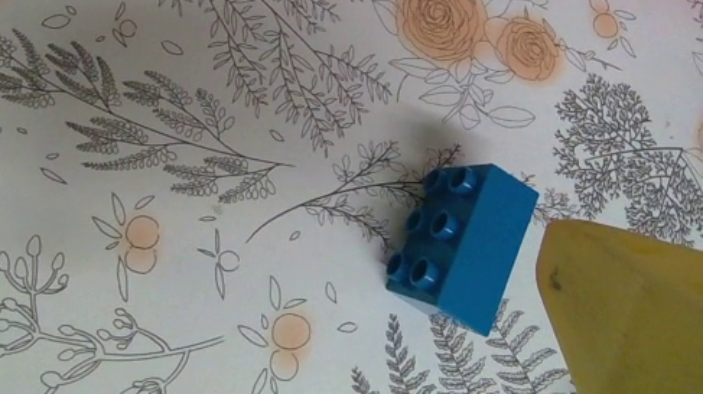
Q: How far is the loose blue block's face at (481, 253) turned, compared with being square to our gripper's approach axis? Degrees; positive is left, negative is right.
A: -17
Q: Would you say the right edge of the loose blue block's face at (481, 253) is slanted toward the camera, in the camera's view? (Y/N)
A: N
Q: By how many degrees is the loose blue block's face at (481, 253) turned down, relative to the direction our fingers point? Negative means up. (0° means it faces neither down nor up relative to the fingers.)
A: -40
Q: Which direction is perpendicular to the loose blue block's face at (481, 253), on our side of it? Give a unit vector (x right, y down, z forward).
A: (0.38, -0.01, -0.92)
